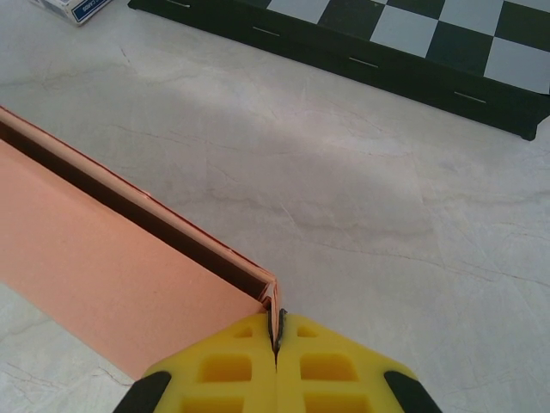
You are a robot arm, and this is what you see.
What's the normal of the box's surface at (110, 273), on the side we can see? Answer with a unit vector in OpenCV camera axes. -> (-0.09, -0.25, -0.96)
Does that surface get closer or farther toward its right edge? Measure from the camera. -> Closer.
